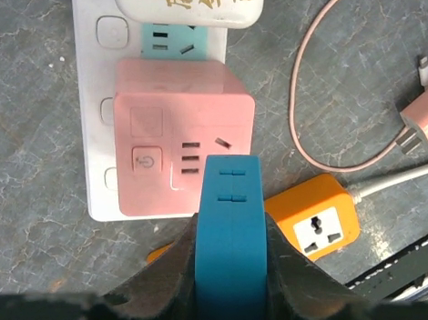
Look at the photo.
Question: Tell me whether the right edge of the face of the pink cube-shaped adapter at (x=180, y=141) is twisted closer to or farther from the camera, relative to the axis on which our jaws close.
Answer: farther from the camera

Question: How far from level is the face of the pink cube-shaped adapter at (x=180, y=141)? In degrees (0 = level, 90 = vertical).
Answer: 1°

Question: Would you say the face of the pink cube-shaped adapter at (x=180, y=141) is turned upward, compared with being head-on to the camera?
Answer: nope

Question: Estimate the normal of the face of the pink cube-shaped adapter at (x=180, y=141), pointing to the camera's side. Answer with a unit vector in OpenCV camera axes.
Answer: [0.19, 0.43, -0.88]

